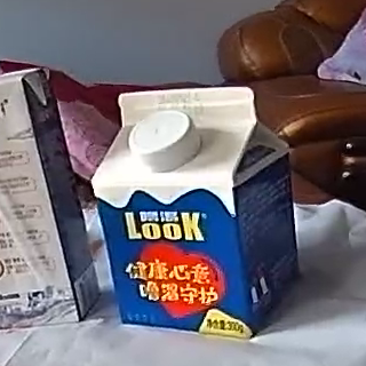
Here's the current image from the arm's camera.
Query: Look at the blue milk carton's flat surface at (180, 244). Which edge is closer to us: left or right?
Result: right
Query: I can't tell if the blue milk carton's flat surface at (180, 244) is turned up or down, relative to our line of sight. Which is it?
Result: down
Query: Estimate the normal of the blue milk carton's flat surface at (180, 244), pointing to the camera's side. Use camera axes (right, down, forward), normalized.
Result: x=-0.45, y=0.26, z=-0.85
